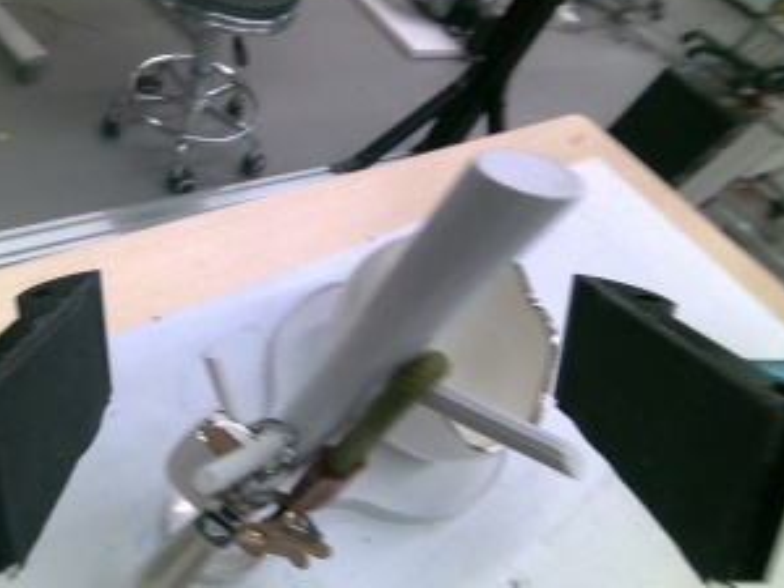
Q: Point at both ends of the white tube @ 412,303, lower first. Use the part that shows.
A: 288,445 and 543,150
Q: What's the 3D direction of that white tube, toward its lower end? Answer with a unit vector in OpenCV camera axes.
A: [-0.46, 0.58, 0.68]
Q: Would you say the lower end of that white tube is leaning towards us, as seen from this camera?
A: No
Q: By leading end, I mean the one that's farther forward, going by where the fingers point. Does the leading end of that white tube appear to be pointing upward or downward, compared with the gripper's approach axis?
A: Down
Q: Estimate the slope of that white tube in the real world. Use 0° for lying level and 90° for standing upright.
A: 86 degrees
